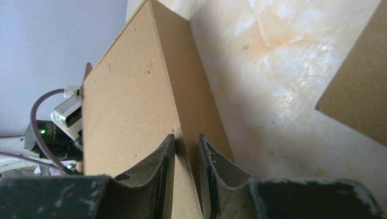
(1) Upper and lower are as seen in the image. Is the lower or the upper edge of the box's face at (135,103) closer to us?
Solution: Lower.
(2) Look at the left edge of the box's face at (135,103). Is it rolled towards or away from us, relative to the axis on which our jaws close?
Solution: Away.
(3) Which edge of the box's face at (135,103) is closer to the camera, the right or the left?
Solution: Right.
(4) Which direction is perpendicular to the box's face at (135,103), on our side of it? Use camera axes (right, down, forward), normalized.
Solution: (-0.69, -0.07, -0.72)
